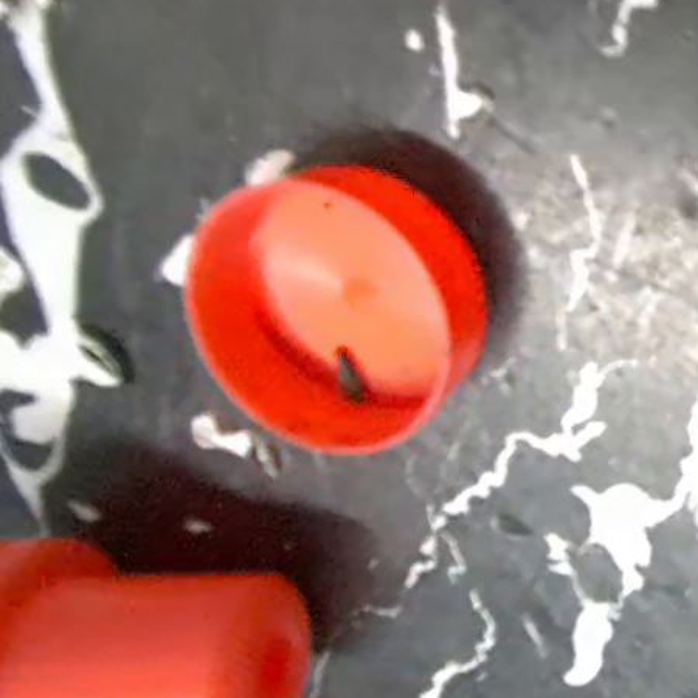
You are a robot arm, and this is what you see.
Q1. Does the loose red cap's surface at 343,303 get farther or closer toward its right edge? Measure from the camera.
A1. Closer

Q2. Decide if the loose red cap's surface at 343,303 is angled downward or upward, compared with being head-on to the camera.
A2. Down

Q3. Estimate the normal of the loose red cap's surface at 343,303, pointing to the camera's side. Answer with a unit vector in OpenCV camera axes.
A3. (-0.50, 0.44, -0.74)

